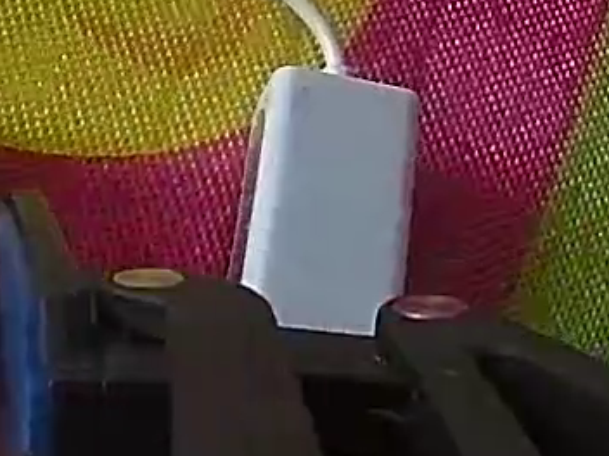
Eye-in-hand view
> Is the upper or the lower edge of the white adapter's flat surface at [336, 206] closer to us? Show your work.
Normal (right, down, forward): x=0.26, y=-0.35, z=-0.90
Result: lower
